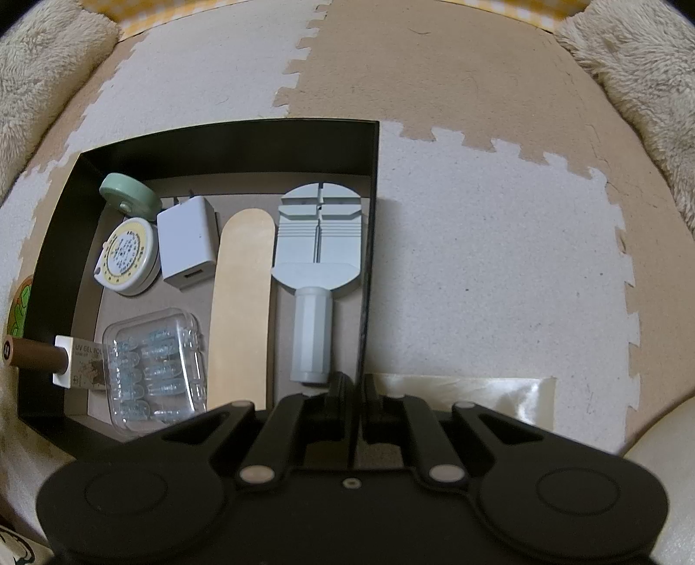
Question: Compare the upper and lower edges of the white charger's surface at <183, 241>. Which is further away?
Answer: Upper

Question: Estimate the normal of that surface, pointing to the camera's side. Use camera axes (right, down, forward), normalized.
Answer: x=-0.02, y=-0.28, z=-0.96

